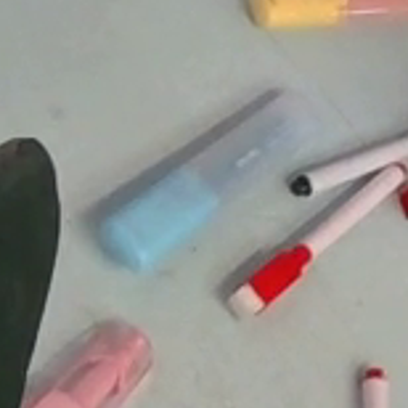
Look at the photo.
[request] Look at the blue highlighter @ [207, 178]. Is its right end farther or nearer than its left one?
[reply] farther
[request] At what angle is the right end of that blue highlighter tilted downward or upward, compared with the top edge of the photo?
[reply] up by 37°
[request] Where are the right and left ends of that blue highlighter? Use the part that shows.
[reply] [303, 105] and [107, 254]
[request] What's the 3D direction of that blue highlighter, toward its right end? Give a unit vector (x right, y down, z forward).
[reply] (0.63, -0.49, 0.60)
